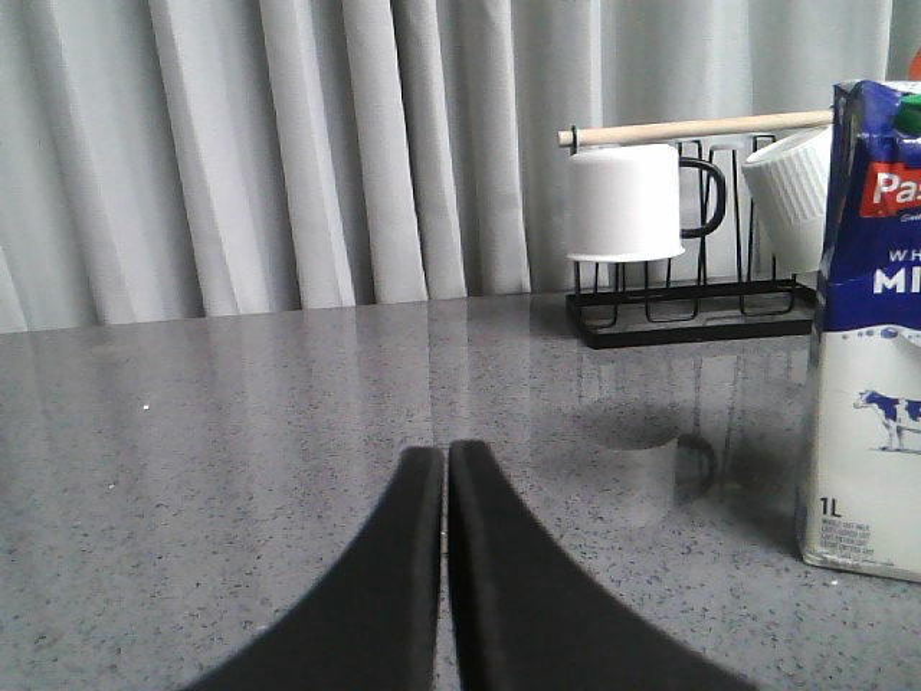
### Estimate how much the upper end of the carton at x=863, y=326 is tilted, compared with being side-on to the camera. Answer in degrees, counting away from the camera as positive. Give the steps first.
Ends: upper x=875, y=80; lower x=852, y=571
Axis, lower to upper (right, down, forward): [-0.09, -0.95, -0.28]
Result: -17

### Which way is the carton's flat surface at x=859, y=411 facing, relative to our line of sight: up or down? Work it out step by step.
Normal (right, down, forward): [-0.35, 0.29, -0.89]
Result: Down

